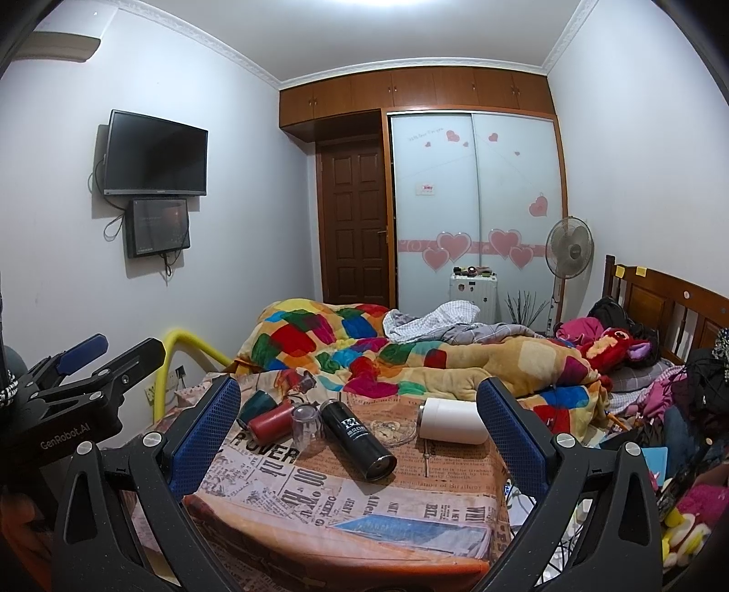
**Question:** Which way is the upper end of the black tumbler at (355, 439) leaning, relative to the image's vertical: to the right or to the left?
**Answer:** Left

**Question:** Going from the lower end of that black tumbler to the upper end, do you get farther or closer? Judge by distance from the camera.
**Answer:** Farther

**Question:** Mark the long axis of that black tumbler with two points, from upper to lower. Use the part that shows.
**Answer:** (326, 401) and (386, 476)

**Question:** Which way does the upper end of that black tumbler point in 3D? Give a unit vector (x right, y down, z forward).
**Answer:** [-0.51, -0.25, 0.82]

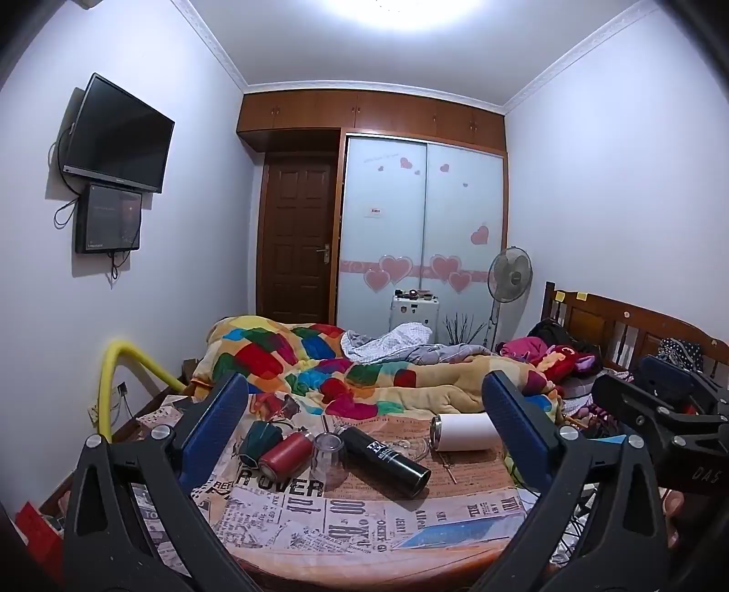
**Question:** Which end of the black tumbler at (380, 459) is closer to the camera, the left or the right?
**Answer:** The right end

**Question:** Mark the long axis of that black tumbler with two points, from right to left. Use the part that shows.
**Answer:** (424, 488) and (337, 427)

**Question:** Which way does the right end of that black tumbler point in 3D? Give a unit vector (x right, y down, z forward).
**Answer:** [0.70, 0.23, -0.68]

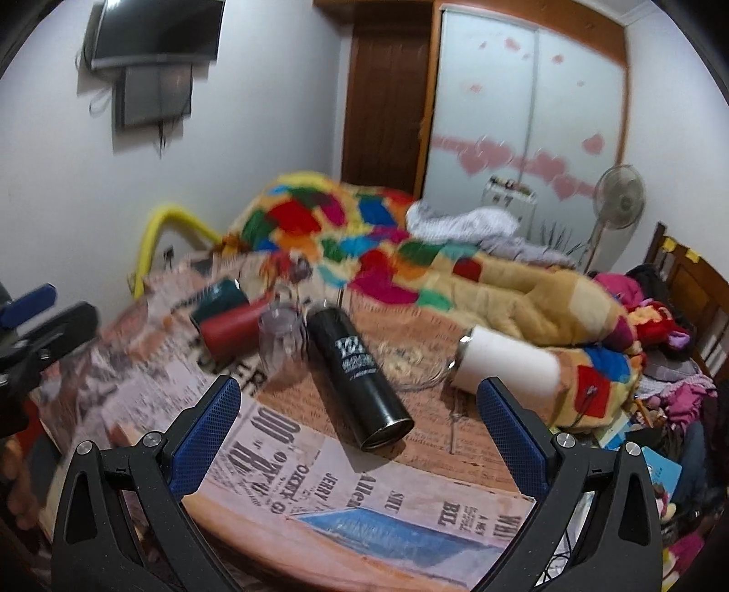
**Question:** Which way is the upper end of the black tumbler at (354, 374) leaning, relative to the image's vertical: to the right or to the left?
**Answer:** Left

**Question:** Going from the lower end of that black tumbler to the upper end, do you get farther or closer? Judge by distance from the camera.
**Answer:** Farther

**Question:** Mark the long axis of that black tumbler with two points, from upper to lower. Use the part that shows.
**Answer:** (319, 304) and (391, 444)

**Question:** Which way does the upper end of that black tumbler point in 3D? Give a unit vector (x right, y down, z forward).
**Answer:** [-0.41, -0.59, 0.69]

